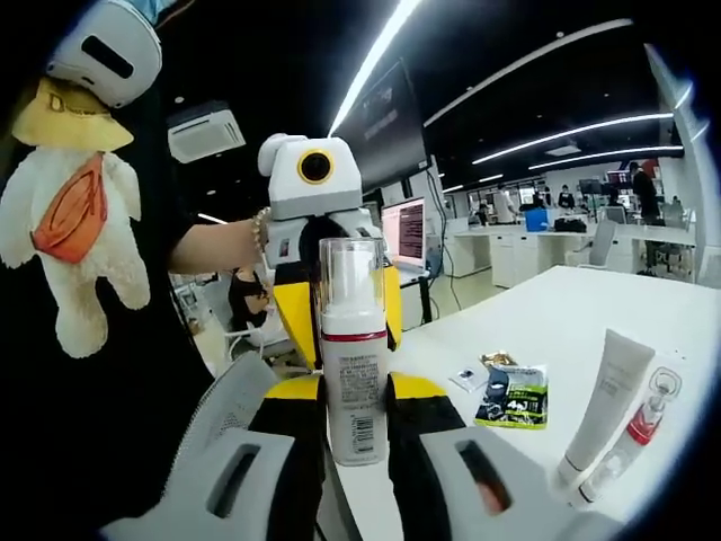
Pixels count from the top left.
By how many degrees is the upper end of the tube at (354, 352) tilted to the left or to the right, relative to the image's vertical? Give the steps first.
Ends: upper (349, 238); lower (360, 465)
Result: 3 degrees left
